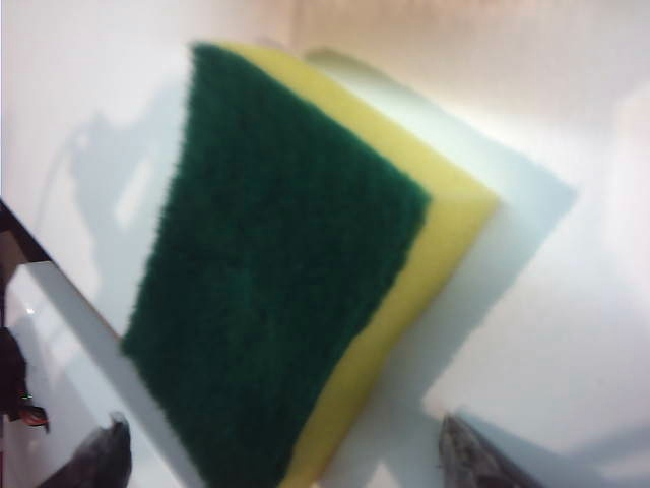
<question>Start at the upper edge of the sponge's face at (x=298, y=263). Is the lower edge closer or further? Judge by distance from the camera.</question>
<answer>further</answer>
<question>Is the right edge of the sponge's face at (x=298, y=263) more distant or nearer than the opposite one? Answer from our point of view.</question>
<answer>nearer</answer>
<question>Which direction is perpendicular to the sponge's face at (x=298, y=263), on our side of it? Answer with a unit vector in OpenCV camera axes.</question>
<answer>(-0.69, 0.10, -0.71)</answer>
